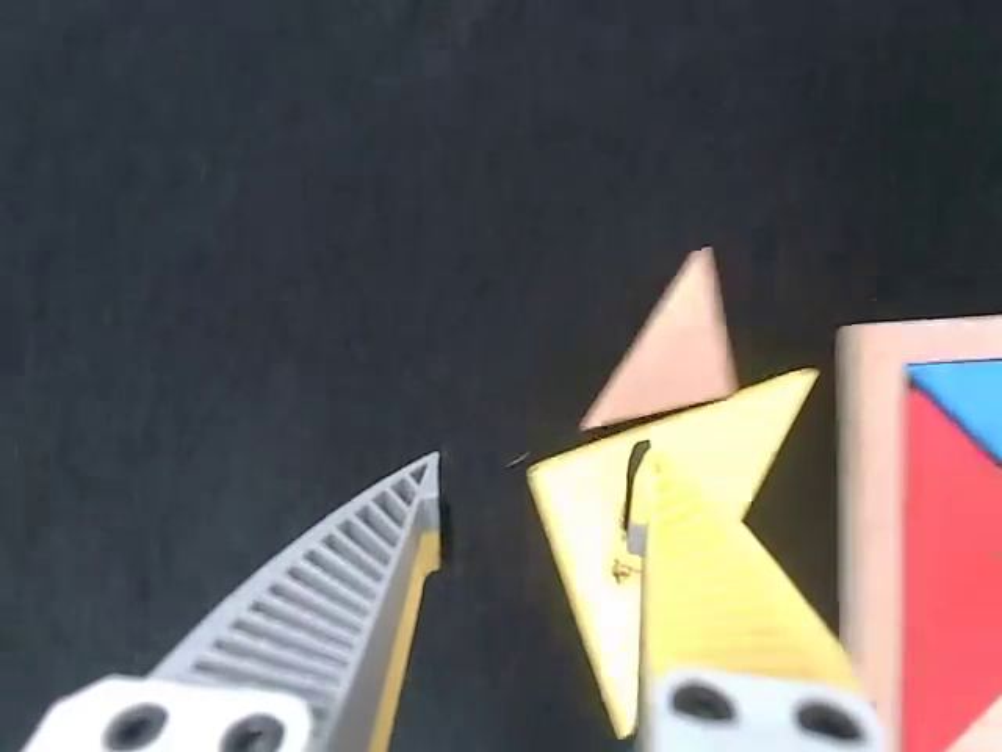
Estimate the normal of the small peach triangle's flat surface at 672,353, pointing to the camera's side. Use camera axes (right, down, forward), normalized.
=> [0.03, 0.06, -1.00]
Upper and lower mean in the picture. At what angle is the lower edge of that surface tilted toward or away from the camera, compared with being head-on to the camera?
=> Away from the camera by 2°
